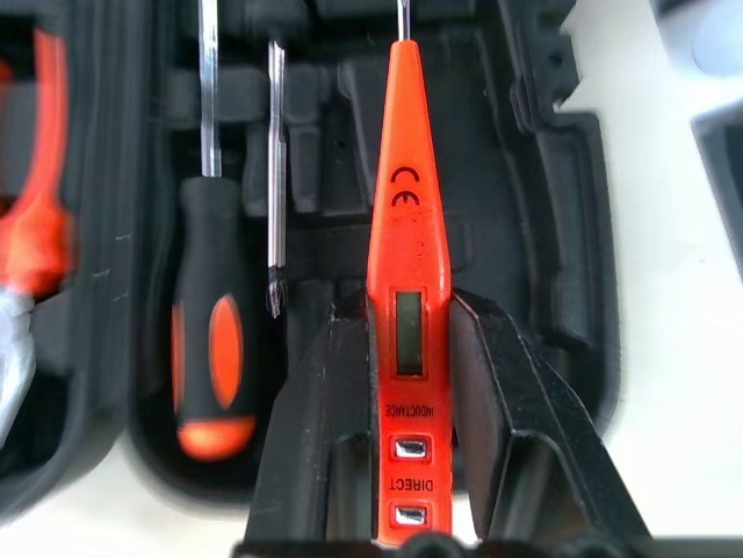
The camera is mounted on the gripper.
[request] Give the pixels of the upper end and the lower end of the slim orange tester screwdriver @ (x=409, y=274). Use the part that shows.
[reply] (x=404, y=0) and (x=413, y=545)
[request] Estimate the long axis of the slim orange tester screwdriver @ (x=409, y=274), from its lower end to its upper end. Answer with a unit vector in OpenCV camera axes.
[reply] (-0.01, -1.00, 0.06)
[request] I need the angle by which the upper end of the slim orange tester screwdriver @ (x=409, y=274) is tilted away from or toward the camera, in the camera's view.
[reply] Away by 5 degrees.
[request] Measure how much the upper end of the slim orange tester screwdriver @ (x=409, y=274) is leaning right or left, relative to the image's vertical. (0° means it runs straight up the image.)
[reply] Left by 1 degree.
